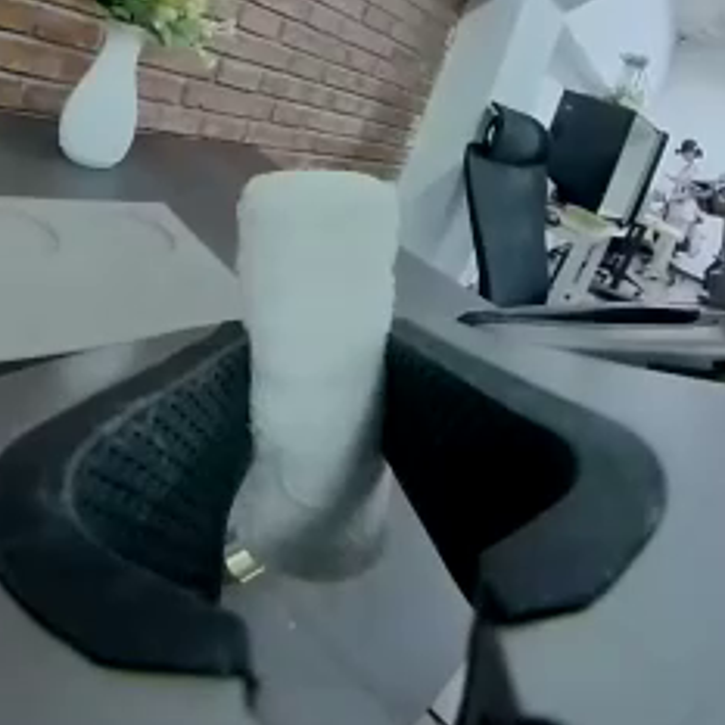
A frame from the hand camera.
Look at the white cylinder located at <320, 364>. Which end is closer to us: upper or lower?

The upper end.

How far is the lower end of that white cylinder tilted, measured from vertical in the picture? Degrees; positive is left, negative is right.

0

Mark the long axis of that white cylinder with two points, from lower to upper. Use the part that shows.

<318, 577> and <320, 172>

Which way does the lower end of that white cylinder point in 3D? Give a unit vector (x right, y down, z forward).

[-0.02, 0.91, 0.41]

